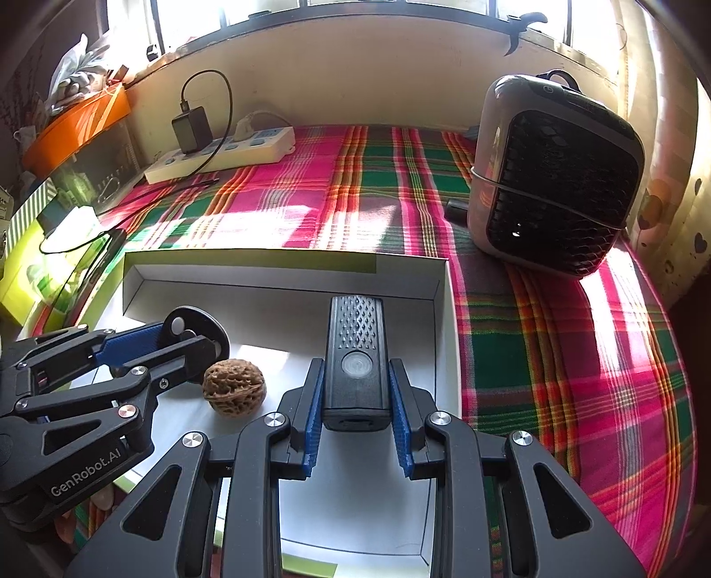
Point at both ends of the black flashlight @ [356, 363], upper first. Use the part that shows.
[358, 295] and [355, 431]
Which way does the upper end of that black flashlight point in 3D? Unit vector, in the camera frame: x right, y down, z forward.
[0.02, -0.74, 0.67]
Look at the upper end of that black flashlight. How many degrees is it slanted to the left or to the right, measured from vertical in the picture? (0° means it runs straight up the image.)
1 degree right
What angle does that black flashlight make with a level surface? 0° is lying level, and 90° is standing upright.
3 degrees
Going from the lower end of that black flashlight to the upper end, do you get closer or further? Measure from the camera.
Further
